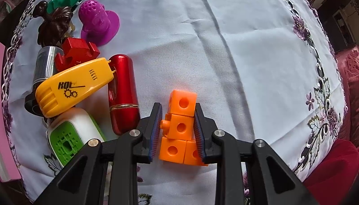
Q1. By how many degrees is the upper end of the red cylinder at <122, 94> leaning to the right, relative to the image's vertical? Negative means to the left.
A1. -1

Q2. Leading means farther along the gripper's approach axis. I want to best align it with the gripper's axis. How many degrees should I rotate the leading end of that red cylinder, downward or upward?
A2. Turn it downward by 54°

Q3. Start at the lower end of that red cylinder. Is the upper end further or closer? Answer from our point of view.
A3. Further

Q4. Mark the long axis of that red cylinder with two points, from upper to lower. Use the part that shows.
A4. <123, 54> and <125, 134>

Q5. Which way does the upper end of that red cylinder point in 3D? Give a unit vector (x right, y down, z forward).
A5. [-0.13, -0.98, 0.13]

